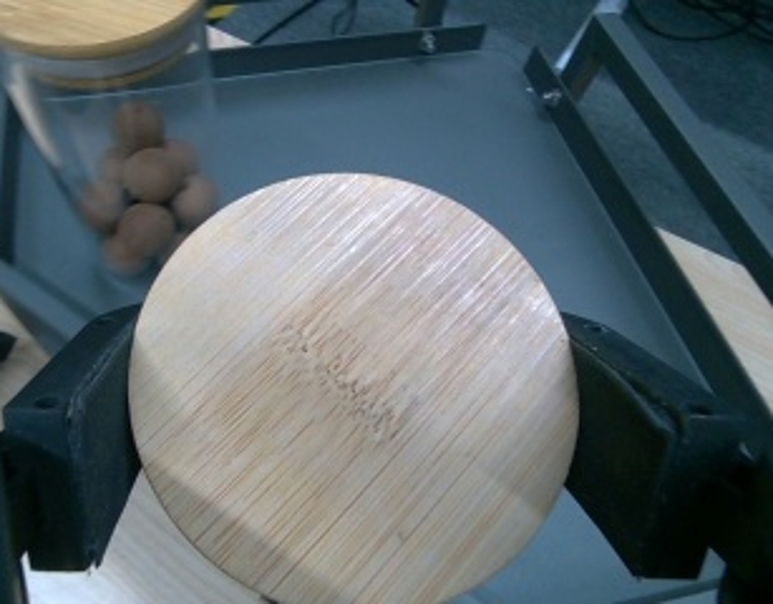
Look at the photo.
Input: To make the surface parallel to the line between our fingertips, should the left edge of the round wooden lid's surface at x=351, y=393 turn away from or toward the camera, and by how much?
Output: 0 degrees
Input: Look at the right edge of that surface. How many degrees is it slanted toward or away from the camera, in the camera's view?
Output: away by 7 degrees
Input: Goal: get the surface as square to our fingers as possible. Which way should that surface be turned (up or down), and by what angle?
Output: turn it down by 29 degrees
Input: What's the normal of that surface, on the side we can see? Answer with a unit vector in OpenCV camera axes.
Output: x=0.17, y=-0.19, z=-0.97
